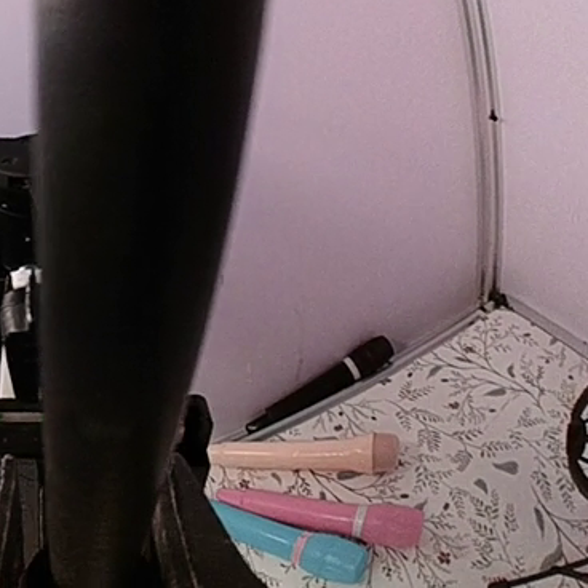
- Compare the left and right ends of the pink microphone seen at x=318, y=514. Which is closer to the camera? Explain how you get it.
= Ends: right x=421, y=531; left x=217, y=492
Axis, left to right (right, down, forward): (0.93, 0.03, -0.36)
Result: Right
